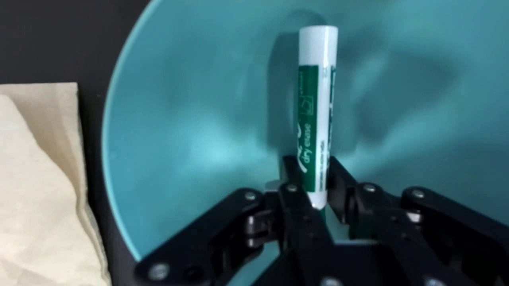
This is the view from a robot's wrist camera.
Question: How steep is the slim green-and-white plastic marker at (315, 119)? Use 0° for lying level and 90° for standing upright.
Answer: 2°

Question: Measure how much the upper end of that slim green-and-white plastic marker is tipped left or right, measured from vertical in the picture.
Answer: 3° right

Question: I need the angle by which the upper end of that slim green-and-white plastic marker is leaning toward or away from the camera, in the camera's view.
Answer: 8° toward the camera

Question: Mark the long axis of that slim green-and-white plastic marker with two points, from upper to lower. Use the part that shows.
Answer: (319, 25) and (311, 208)

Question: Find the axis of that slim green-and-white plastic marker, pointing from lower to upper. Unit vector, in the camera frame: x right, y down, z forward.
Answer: [0.00, -0.98, -0.21]

